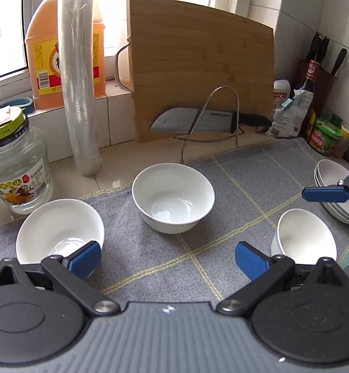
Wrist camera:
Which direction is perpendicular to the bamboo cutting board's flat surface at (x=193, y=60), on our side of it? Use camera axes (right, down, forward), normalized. [0.50, 0.40, -0.76]
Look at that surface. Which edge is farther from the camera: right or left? Right
